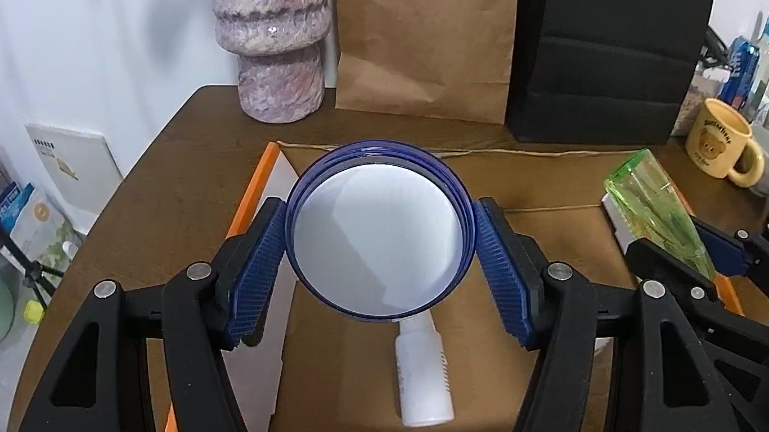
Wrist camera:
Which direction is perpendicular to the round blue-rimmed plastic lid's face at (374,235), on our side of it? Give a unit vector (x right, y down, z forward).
[-0.01, -0.23, -0.97]
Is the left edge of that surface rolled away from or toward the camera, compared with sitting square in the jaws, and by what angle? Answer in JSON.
{"direction": "away", "degrees": 3}
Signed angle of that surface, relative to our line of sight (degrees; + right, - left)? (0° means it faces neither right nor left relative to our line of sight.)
-2
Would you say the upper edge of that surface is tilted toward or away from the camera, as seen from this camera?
away
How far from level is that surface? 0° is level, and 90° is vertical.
27 degrees
